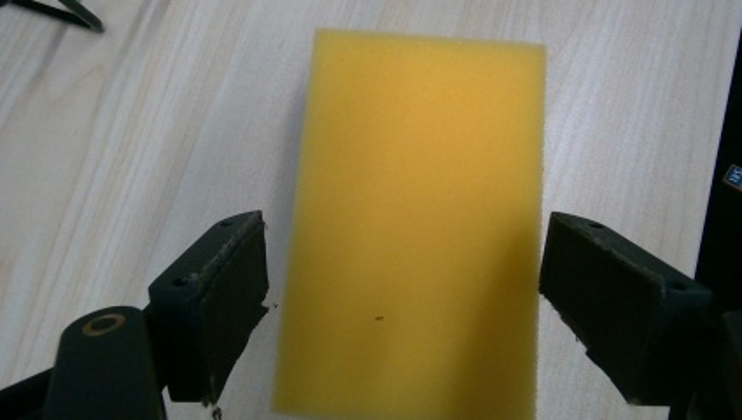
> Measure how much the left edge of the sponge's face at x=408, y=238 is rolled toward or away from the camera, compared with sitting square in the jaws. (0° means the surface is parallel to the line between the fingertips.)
1° away.
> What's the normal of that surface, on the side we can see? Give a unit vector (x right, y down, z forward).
(-0.01, -0.13, -0.99)
